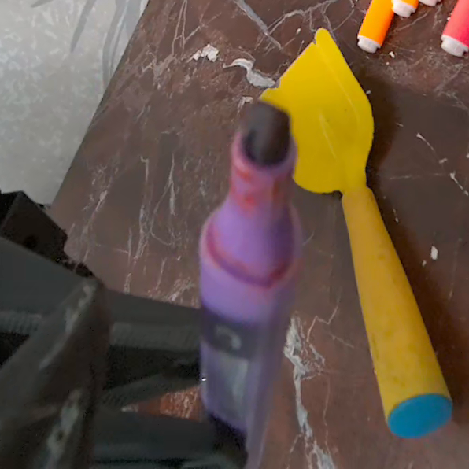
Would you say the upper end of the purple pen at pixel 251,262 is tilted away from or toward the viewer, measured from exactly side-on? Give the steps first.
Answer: Ends: upper 270,102; lower 226,464
Axis, lower to upper (right, down, forward): (0.06, -0.64, -0.76)
Result: Toward.
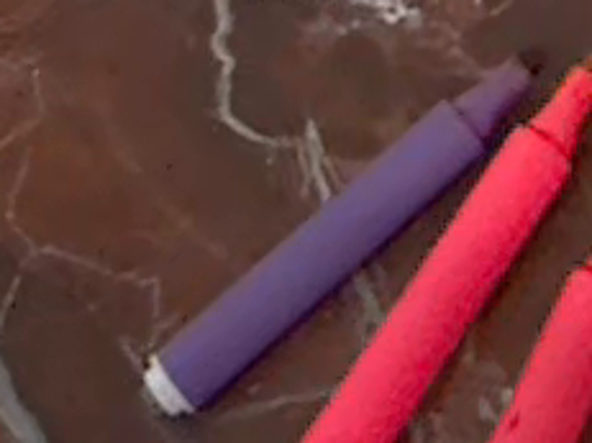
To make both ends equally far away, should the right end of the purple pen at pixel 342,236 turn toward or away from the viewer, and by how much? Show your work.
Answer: Ends: right 529,70; left 152,402
Axis, left to right (right, down, forward): (0.78, -0.63, -0.05)
Result: Turn it away from the viewer by 2 degrees.
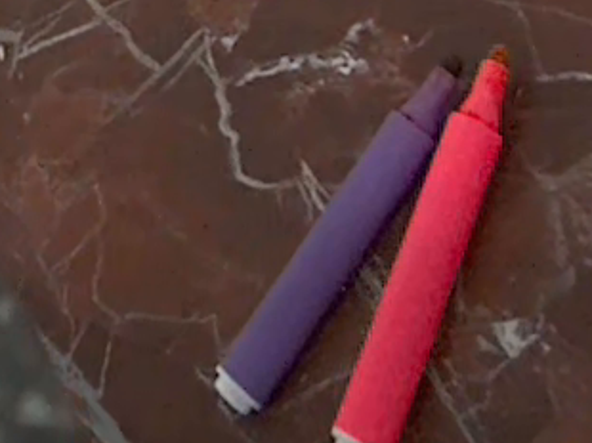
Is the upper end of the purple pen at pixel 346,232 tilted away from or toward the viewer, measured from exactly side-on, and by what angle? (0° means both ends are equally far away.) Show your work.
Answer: Ends: upper 459,63; lower 229,407
Axis, lower to upper (right, down, forward): (0.61, -0.79, -0.01)
Result: 0 degrees.
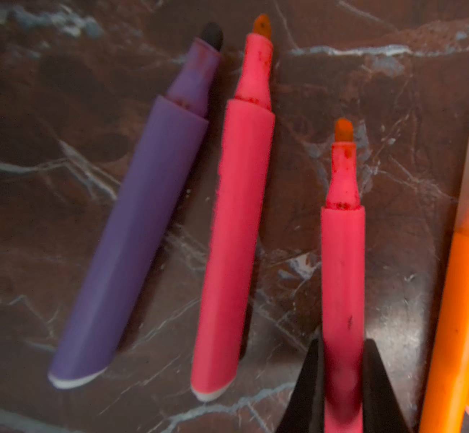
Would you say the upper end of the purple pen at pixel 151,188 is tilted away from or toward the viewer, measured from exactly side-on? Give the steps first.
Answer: Ends: upper 217,24; lower 70,388
Axis, lower to upper (right, down, forward): (0.38, -0.89, -0.27)
Result: Toward.
